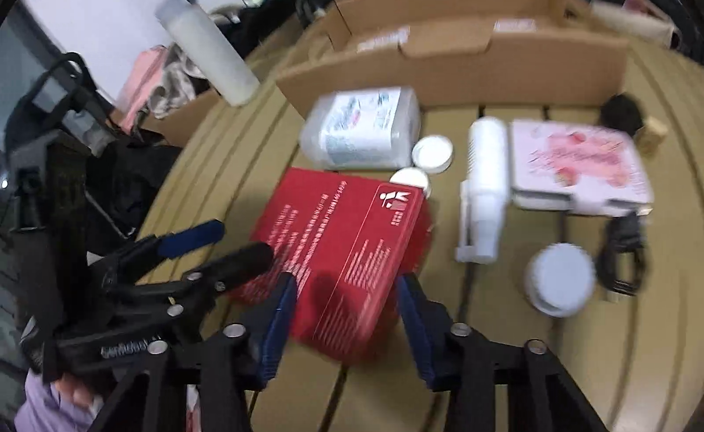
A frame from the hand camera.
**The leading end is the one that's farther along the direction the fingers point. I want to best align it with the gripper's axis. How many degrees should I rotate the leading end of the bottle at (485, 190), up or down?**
Turn it 57° down.

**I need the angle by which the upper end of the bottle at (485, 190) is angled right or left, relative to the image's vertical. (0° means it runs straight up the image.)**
5° right.

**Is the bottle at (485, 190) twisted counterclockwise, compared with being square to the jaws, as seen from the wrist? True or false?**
False.

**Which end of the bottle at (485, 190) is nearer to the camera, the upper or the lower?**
Lower.

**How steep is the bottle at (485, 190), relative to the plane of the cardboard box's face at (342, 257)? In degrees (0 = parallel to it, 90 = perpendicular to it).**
5°.

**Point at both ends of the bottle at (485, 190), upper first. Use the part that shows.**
(488, 116) and (474, 264)

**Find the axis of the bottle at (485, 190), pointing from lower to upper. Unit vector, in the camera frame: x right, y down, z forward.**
x=0.28, y=-0.92, z=0.27

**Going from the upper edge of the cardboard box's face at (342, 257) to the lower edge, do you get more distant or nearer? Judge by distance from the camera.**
Nearer.

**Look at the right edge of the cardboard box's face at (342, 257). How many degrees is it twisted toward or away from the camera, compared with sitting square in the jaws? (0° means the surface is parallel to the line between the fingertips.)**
23° toward.

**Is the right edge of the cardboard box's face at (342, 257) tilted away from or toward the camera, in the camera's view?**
Toward.

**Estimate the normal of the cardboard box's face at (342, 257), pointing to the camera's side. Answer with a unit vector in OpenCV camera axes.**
x=-0.38, y=-0.45, z=-0.81

